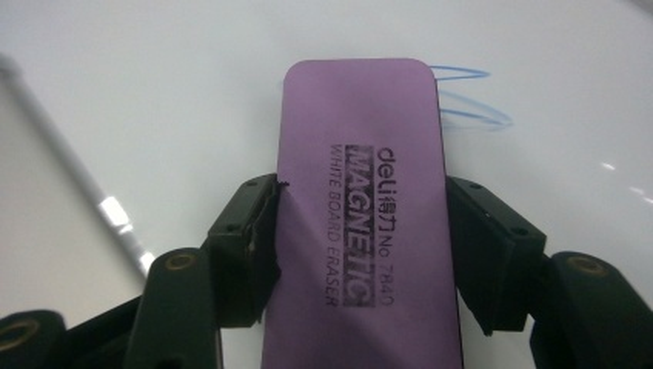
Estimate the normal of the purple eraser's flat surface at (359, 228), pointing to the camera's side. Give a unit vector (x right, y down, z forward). (-0.06, -0.27, -0.96)
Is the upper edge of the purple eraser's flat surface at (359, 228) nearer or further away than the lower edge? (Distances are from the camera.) Further away.
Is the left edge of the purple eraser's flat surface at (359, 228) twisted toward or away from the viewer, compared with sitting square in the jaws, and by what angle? Away from the viewer by 4°.
